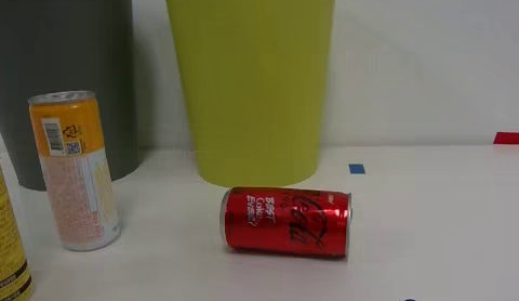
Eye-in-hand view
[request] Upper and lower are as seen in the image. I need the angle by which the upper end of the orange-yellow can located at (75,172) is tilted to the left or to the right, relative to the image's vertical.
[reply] left by 13 deg
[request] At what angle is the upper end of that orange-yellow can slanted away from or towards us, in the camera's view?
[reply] towards by 19 deg
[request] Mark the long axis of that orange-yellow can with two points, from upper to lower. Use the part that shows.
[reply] (57,92) and (93,249)
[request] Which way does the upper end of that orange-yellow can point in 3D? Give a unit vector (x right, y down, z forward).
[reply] x=-0.05, y=-0.95, z=-0.31
